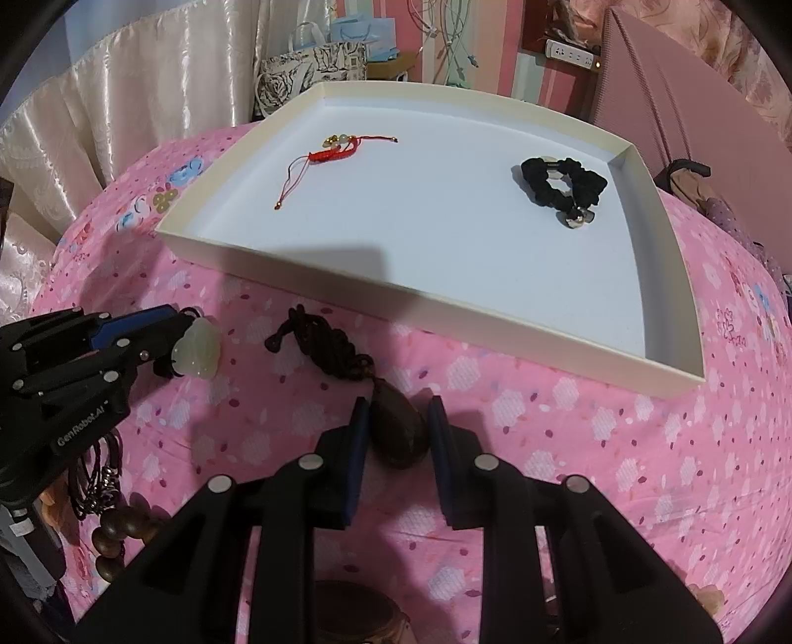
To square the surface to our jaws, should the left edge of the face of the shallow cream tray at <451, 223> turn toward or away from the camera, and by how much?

turn it toward the camera by 2°

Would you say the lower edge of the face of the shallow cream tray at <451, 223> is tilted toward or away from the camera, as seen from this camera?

toward

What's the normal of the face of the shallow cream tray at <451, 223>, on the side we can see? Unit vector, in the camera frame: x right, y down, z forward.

(-0.04, -0.45, -0.89)

